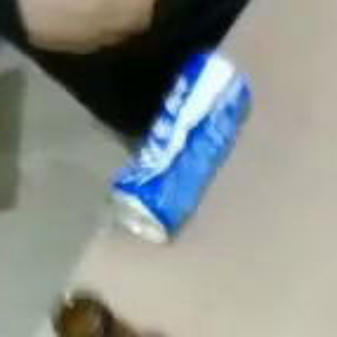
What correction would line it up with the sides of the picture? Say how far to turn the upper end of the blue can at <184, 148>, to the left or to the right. turn it 29° left
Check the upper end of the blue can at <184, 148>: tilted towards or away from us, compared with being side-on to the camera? away
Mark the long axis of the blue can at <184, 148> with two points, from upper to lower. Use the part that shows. <233, 62> and <136, 234>
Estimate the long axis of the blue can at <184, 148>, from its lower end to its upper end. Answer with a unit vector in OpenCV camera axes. x=0.46, y=-0.82, z=0.34
